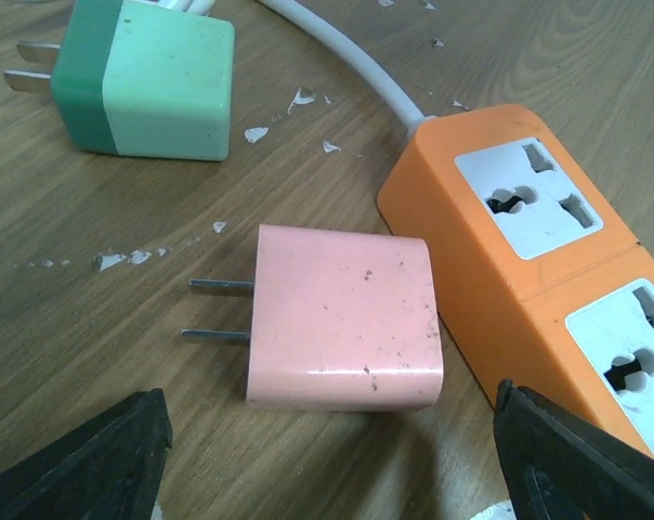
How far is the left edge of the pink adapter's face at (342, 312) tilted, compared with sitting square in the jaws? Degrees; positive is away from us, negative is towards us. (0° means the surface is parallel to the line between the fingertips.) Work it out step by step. Normal (right, down, forward): (0.17, -0.45, -0.88)
Line between the fingertips: (1.00, -0.02, -0.01)
Result: -11
